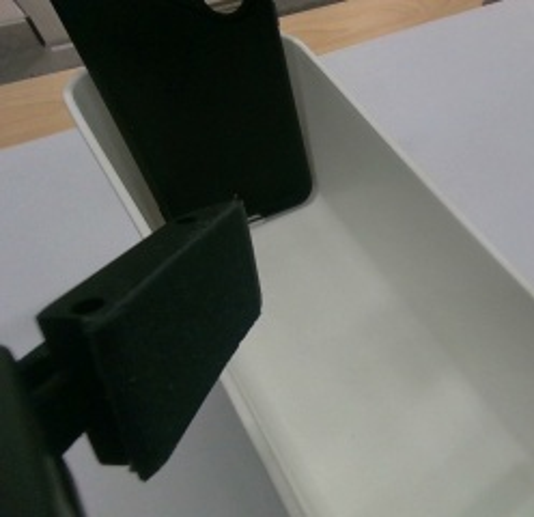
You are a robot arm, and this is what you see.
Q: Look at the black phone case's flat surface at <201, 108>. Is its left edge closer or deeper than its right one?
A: Closer
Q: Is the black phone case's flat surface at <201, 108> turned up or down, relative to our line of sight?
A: Down
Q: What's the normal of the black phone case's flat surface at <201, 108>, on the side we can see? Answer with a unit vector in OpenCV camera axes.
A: [0.33, 0.56, -0.76]
